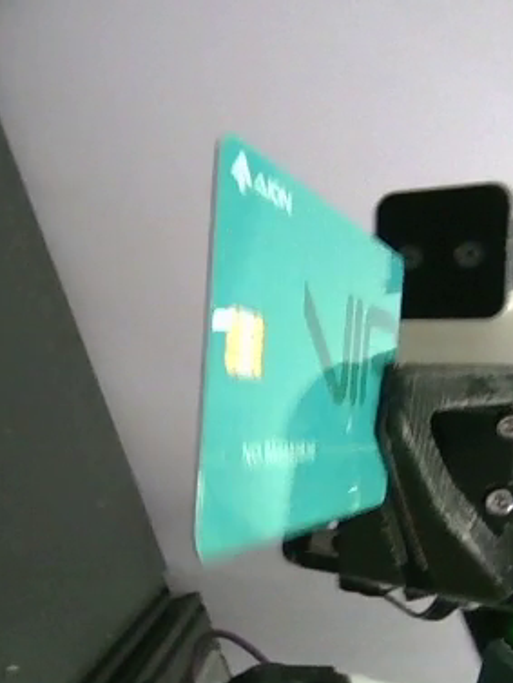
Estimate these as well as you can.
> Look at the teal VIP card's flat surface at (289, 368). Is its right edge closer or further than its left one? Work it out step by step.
Normal (right, down, forward): [0.90, 0.00, -0.43]
Result: Further
